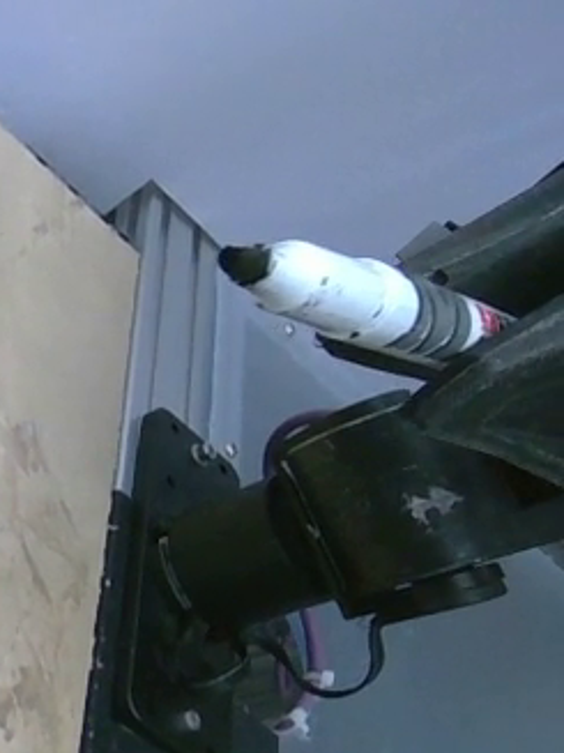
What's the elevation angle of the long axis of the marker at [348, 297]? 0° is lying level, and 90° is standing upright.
2 degrees
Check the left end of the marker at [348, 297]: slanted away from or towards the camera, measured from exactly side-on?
Towards
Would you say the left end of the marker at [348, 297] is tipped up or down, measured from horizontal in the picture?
Up
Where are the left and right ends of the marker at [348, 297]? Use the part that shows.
[218, 254] and [495, 344]
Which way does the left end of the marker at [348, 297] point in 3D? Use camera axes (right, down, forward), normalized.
[-0.40, -0.12, -0.91]
